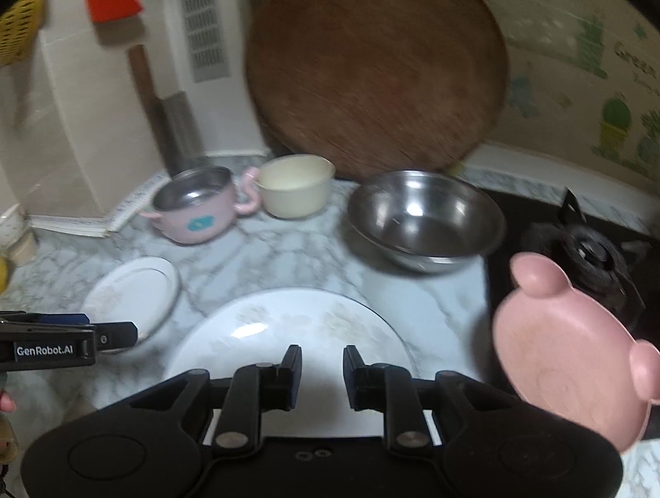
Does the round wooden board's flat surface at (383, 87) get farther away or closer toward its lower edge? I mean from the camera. farther away
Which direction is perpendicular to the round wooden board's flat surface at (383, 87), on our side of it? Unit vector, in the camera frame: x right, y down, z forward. [-0.19, 0.68, -0.71]
